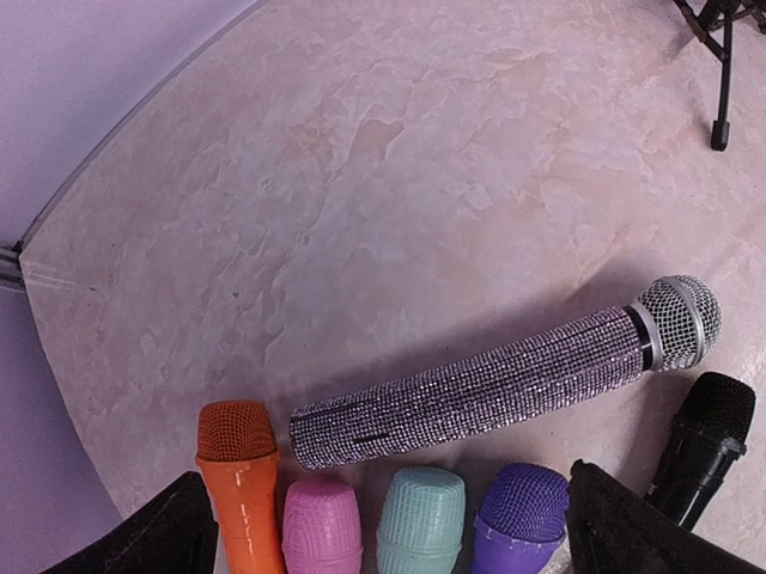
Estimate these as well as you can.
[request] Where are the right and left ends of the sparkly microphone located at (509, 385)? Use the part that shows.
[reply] (716, 301) and (293, 446)
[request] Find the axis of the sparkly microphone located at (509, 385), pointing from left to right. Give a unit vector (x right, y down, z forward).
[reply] x=0.93, y=-0.32, z=-0.16
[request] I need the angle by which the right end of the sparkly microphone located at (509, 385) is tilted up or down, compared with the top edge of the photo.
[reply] Up by 19 deg.
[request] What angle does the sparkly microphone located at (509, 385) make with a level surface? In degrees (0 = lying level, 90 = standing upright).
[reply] 2 deg.
